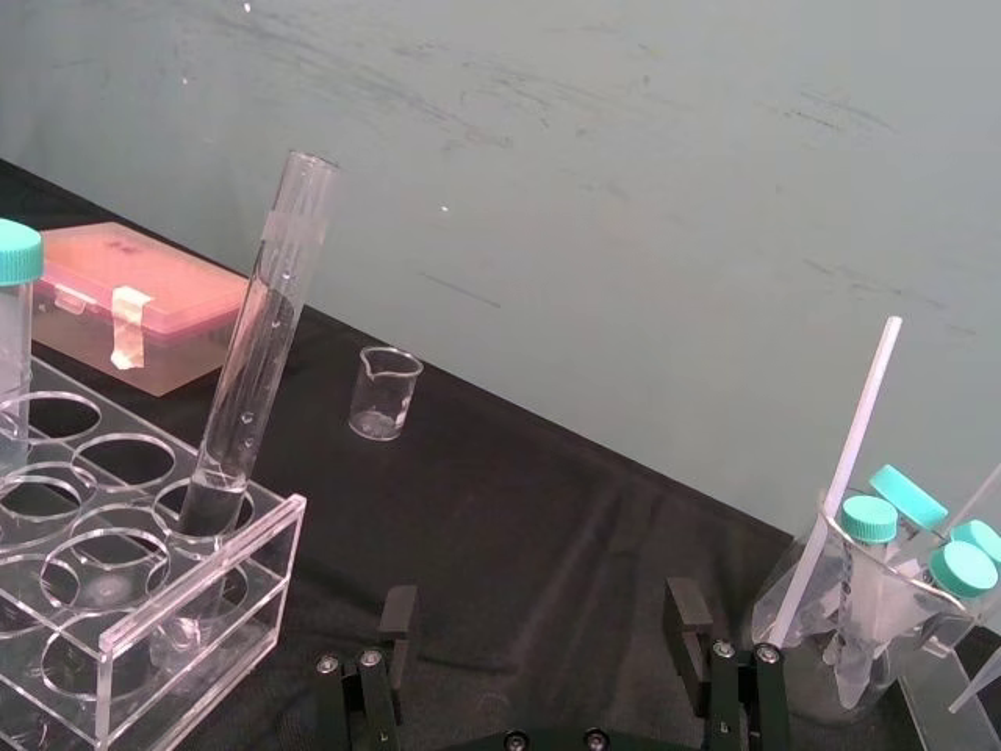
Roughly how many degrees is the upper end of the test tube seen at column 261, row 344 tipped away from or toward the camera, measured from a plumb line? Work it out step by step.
Ends: upper column 317, row 157; lower column 205, row 537
Axis, lower to upper (right, down, forward): (0.36, -0.91, -0.22)
Up: (0.31, -0.85, -0.43)
Result: 11° away
